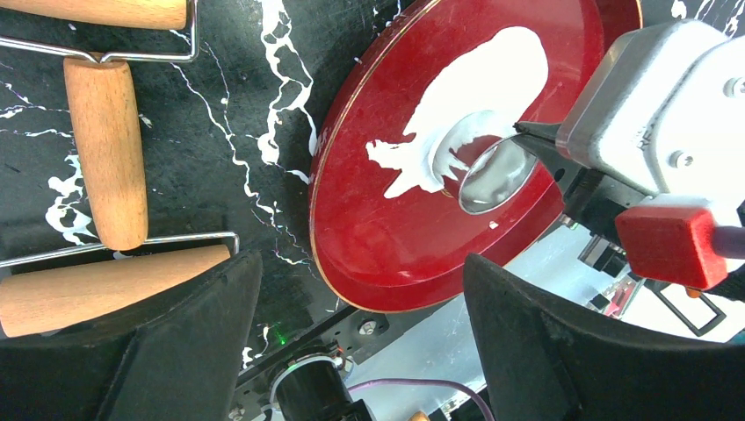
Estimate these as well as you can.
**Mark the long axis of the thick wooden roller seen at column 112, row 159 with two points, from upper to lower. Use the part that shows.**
column 96, row 60 and column 126, row 250

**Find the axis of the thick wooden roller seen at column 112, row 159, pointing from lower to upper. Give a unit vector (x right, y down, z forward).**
(0.22, -0.82, -0.52)

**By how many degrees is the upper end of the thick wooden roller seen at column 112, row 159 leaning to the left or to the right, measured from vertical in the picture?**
left by 9 degrees

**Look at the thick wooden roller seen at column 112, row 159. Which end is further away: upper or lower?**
lower

